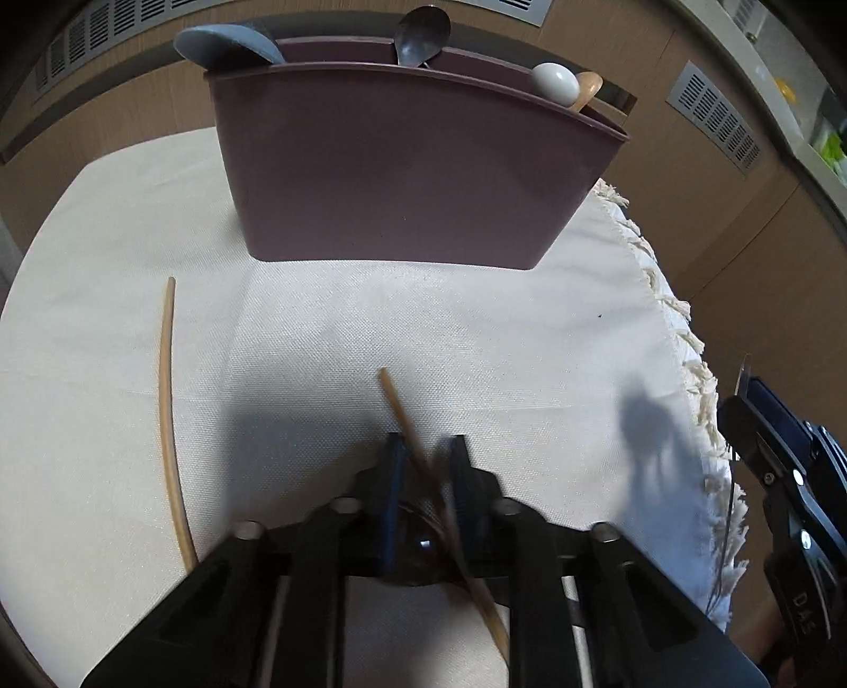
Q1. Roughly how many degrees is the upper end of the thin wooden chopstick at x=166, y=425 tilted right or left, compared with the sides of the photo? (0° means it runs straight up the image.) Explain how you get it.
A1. Ends: upper x=173, y=276; lower x=194, y=571
Result: left by 4°

